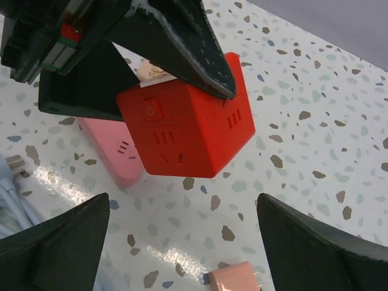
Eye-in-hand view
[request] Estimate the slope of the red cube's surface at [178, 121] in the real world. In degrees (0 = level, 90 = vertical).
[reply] 70°
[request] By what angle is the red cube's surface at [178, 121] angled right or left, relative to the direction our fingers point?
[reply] 32° left
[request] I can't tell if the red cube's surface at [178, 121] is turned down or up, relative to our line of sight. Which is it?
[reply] down
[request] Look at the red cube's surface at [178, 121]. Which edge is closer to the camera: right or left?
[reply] the right edge
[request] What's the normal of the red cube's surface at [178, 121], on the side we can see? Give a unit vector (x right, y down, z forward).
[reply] x=-0.49, y=0.43, z=-0.75
